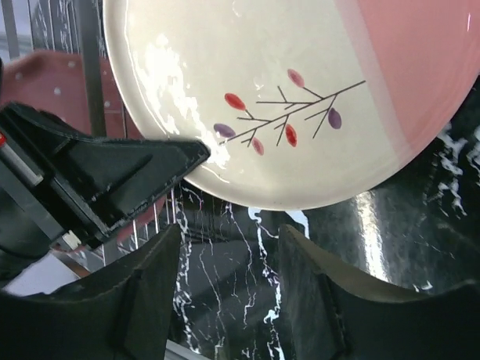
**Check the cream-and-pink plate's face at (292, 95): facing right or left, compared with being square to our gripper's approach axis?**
left

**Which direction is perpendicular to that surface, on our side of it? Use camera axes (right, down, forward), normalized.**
x=-0.22, y=0.32, z=-0.92

